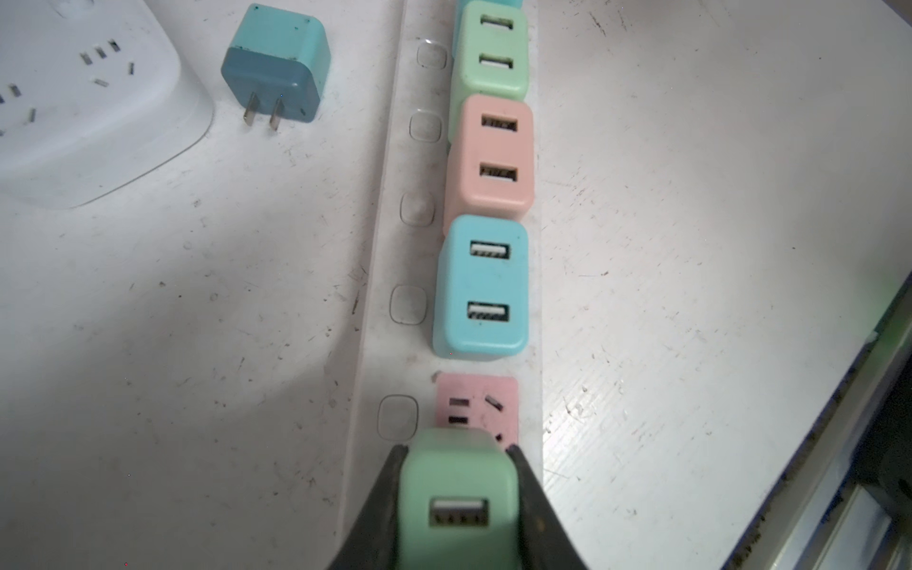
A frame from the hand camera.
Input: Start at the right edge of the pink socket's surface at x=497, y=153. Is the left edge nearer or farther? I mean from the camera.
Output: Nearer.
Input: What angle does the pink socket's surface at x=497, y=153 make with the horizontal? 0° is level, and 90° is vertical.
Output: 2 deg.
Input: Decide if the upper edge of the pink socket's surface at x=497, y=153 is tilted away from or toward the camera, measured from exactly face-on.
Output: Away.
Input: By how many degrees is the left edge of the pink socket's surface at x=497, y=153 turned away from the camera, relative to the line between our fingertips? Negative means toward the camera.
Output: -5
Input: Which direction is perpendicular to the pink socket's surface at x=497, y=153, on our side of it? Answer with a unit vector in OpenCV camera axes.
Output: [0.11, -0.21, -0.97]
